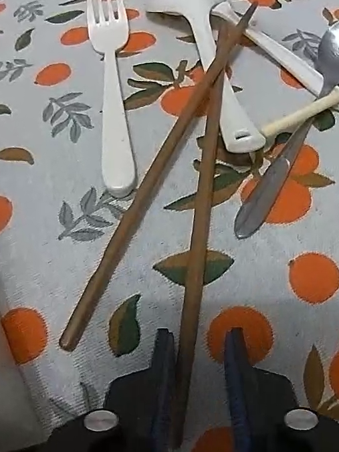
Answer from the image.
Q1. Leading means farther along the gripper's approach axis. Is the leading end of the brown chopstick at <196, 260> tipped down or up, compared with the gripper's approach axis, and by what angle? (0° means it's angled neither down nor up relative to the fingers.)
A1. Up by 47 deg.

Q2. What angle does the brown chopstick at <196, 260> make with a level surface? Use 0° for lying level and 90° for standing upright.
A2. 2 deg.

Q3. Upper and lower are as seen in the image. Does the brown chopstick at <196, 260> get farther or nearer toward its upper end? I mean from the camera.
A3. Farther.

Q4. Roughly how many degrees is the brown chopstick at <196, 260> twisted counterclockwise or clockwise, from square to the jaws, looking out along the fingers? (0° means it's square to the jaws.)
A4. Clockwise by 8 deg.

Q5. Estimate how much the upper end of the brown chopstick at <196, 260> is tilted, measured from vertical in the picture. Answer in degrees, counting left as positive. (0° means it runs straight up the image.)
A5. -7

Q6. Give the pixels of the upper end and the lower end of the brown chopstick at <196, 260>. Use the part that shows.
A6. <218, 73> and <175, 448>

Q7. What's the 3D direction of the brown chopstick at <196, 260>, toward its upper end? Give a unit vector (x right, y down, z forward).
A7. [0.14, -0.86, 0.49]

